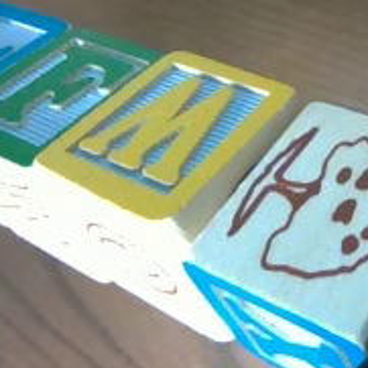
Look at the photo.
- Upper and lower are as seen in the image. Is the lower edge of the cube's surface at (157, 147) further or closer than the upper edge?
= closer
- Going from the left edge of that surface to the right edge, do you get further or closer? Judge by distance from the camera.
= closer
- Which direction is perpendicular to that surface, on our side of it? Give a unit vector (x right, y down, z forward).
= (-0.38, -0.65, -0.66)
